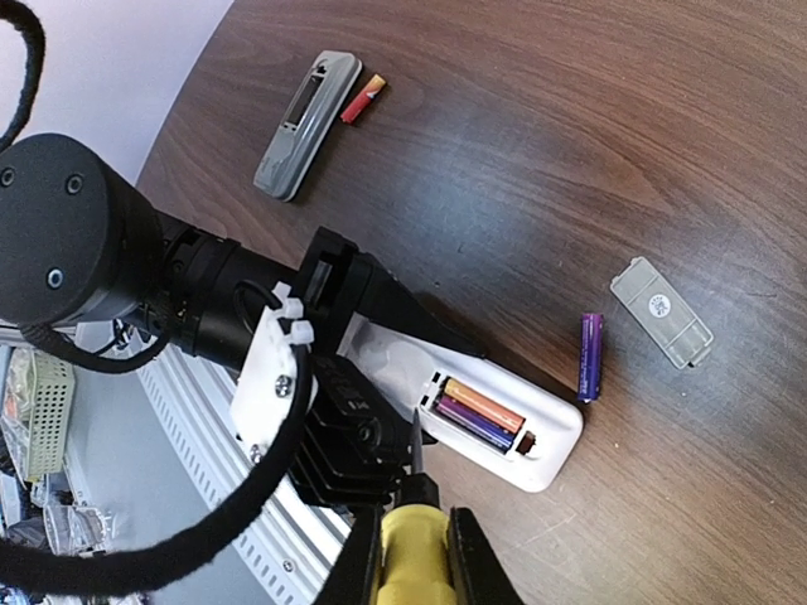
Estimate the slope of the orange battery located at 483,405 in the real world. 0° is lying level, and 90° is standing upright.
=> 13°
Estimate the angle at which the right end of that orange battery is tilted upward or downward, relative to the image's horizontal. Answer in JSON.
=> {"direction": "down", "degrees": 30}
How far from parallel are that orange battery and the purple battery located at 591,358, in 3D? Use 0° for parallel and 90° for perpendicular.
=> 63°
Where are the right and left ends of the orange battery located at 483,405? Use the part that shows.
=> 520,427 and 445,383
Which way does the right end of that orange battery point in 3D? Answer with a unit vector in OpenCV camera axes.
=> [0.83, 0.47, -0.31]
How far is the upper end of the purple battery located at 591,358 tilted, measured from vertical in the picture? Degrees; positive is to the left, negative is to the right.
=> -2
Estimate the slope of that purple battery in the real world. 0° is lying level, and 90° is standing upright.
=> 1°
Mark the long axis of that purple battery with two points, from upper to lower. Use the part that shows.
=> 592,314 and 588,402
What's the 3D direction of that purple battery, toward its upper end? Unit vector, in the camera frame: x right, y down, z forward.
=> [0.05, -0.99, 0.10]
